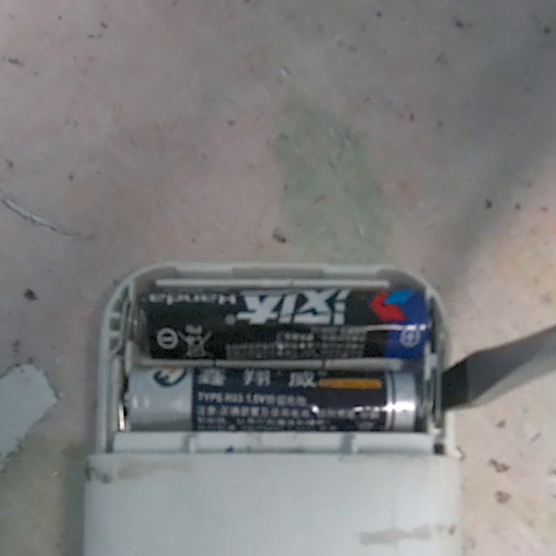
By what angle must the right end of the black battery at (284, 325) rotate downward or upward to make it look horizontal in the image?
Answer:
0°
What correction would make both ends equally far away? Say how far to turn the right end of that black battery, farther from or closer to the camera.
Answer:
Turn it 1° closer to the camera
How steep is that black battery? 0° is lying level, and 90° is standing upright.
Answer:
1°
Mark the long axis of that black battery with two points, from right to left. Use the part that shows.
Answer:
(430, 324) and (139, 325)
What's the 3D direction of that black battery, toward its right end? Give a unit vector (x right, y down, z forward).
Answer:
(1.00, 0.00, 0.01)
